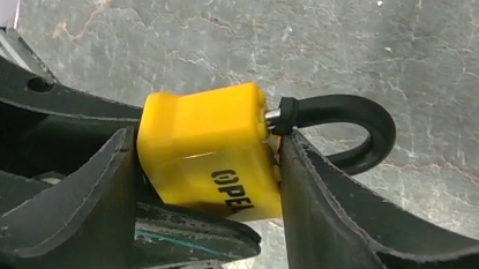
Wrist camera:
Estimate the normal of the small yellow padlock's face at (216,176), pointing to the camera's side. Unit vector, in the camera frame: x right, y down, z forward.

x=-0.01, y=0.68, z=-0.74

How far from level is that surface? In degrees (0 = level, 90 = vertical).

55°

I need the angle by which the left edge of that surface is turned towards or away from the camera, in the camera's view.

Away from the camera by 4°

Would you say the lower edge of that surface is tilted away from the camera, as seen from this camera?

Yes

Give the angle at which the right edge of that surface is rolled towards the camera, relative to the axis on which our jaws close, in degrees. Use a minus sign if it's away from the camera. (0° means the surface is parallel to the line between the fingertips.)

3

